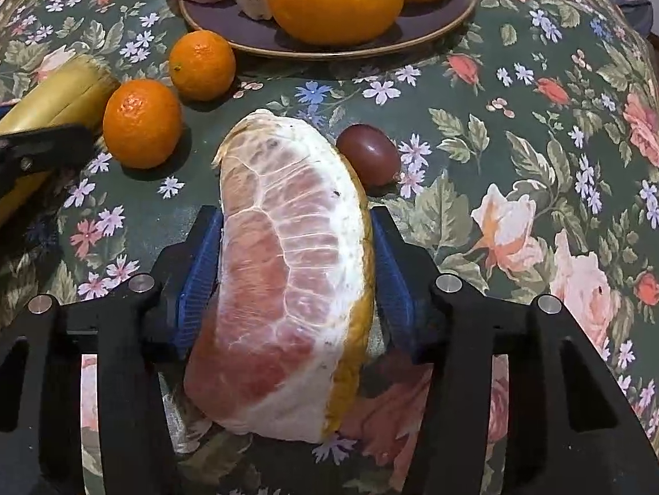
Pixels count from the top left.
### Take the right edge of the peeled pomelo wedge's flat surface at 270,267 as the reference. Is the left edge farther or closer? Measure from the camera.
Farther.

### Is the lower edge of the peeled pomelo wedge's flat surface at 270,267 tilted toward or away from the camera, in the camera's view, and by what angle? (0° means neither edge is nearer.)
18 degrees toward.

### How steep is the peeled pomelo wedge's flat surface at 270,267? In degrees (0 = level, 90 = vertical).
18 degrees.

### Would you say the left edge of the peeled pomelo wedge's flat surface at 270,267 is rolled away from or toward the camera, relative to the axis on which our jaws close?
Away.

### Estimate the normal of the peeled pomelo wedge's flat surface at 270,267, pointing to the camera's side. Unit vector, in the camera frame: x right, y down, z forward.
[-0.26, -0.33, -0.91]

